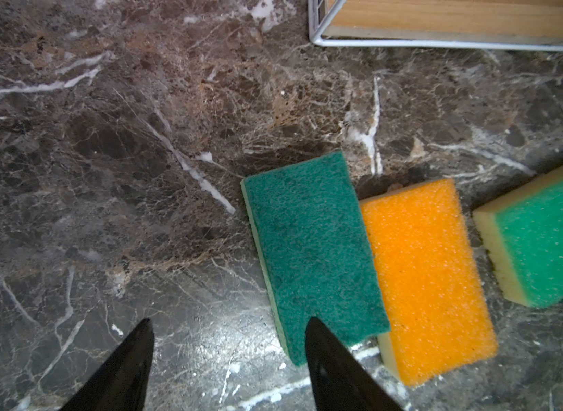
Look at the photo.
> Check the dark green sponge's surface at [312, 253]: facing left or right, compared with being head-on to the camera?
right
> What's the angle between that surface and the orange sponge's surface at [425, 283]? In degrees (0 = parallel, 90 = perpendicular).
1°
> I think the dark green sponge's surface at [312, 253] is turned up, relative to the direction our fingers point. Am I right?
yep
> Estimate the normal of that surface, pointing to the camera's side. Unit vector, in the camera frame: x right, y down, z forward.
(0.31, -0.02, -0.95)
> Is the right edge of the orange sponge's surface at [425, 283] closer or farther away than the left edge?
farther away
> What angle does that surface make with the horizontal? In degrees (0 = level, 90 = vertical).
0°
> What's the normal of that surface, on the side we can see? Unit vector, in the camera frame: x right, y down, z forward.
(0.30, -0.01, -0.95)
